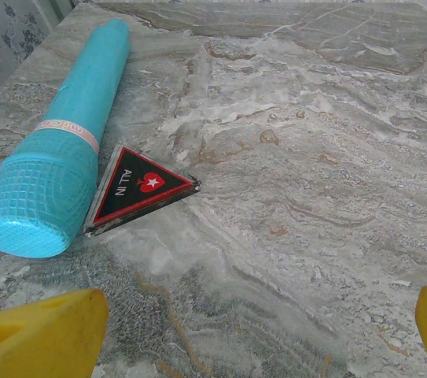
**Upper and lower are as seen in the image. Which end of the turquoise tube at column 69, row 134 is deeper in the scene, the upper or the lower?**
Upper.

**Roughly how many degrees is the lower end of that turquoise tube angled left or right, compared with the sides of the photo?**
Left by 24°.

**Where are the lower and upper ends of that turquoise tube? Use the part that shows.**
column 16, row 255 and column 120, row 20

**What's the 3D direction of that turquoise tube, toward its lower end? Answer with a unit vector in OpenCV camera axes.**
[0.03, 0.75, -0.66]

